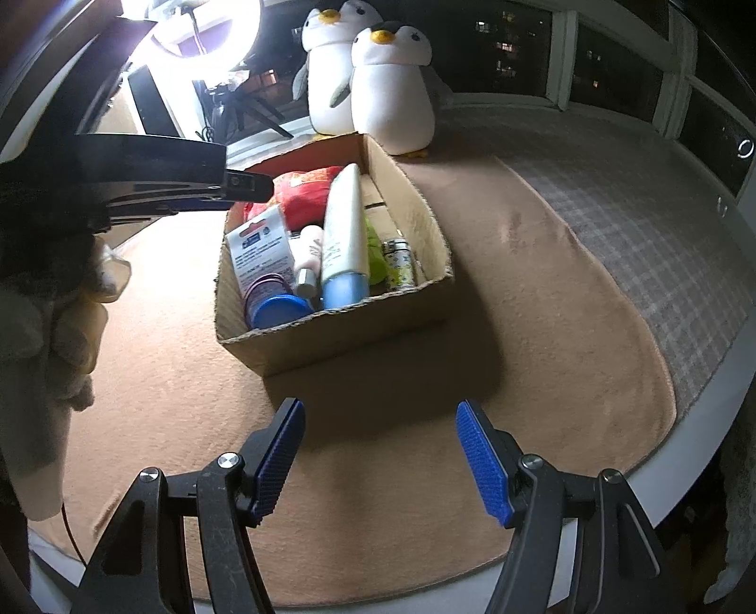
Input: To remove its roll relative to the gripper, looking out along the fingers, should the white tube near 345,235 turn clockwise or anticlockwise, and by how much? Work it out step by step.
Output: Ends: upper 344,163; lower 346,308
Axis, lower to upper (right, down, forward): (-0.07, -0.93, 0.35)
Fingers: (0.00, -0.19, 0.98)
Result: turn it clockwise by 5 deg
